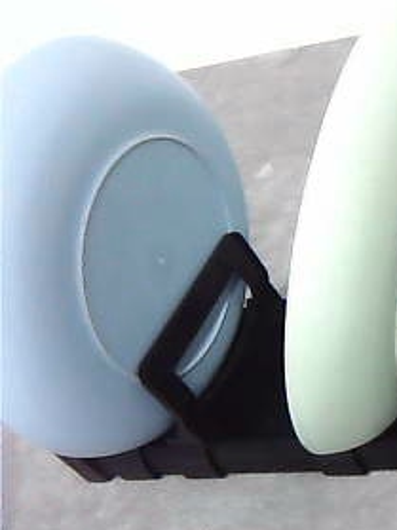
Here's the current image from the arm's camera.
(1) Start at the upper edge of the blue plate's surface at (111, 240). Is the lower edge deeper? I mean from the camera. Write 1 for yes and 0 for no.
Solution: 1
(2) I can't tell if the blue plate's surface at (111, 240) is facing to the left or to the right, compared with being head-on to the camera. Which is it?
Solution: To the right.
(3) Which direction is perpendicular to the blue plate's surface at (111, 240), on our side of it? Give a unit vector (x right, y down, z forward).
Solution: x=0.85, y=0.12, z=-0.52
